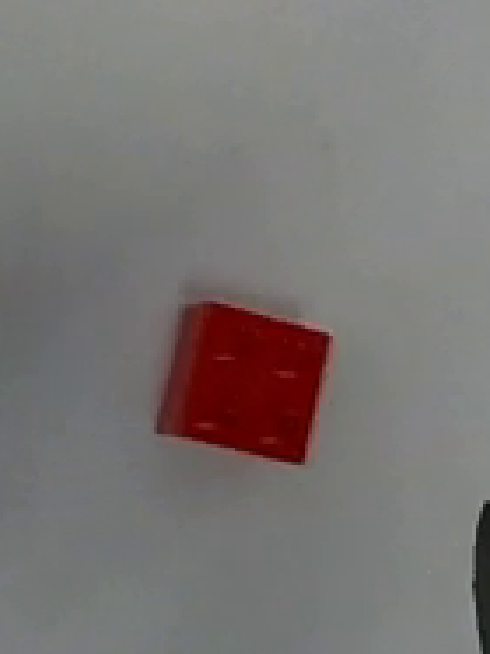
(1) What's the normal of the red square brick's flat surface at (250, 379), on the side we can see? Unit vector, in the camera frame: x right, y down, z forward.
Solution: x=0.34, y=-0.04, z=-0.94
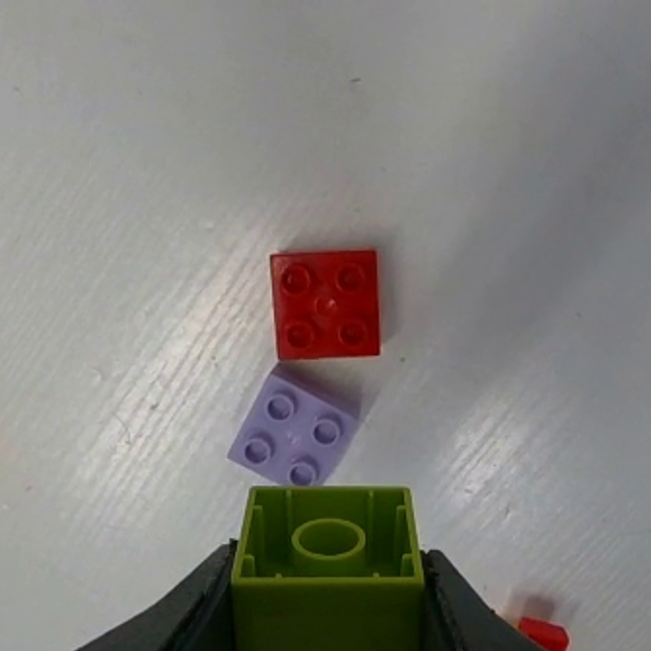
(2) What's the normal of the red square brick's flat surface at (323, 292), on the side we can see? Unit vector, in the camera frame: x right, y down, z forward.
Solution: x=-0.03, y=0.11, z=-0.99
